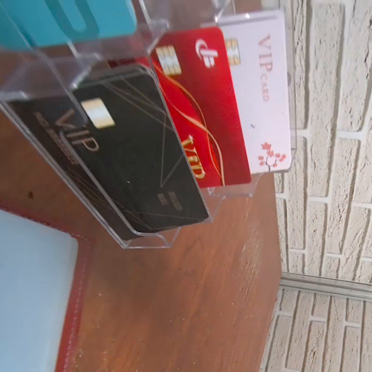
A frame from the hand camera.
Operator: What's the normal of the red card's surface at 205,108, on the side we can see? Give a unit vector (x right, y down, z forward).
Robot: x=-0.09, y=0.72, z=-0.69
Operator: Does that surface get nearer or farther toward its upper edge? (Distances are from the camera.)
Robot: nearer
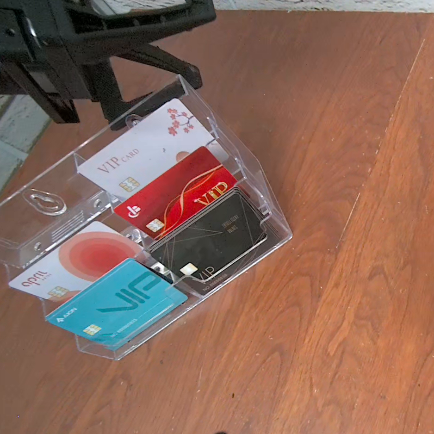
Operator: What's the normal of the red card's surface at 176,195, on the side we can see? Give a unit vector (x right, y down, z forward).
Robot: x=-0.21, y=0.21, z=-0.95
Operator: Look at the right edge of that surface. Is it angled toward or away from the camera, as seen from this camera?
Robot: toward
